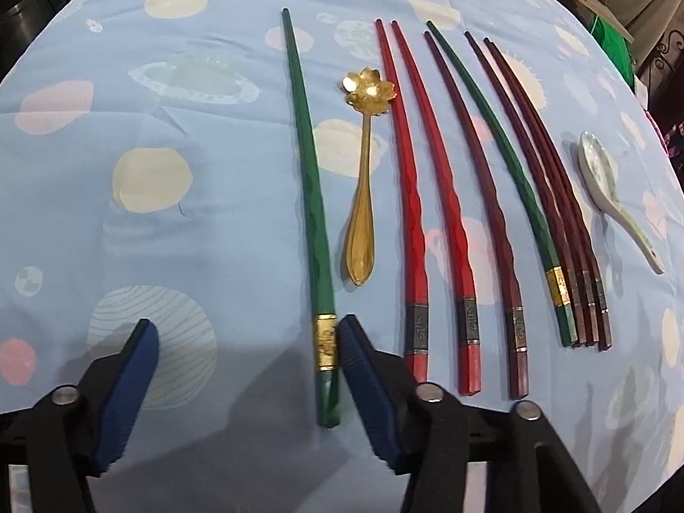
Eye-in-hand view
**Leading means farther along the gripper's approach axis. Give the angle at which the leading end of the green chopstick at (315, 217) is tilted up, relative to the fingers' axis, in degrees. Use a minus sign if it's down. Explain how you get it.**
Ends: upper (284, 9); lower (328, 427)
Axis, lower to upper (right, down, forward): (-0.11, -0.93, 0.35)
Fingers: (-0.26, -0.34, 0.90)
Result: 49

